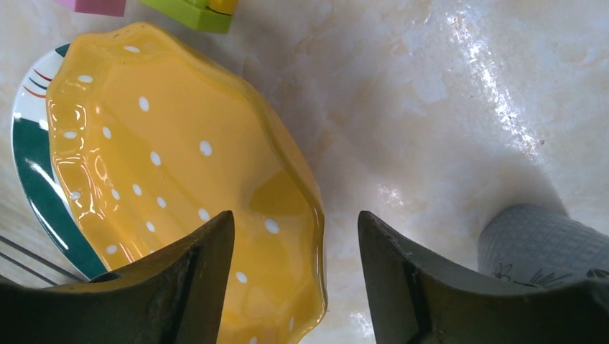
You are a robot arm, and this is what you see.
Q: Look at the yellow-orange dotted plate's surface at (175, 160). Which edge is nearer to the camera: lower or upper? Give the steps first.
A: Normal (right, down, forward): [-0.38, 0.29, -0.88]
Result: Upper.
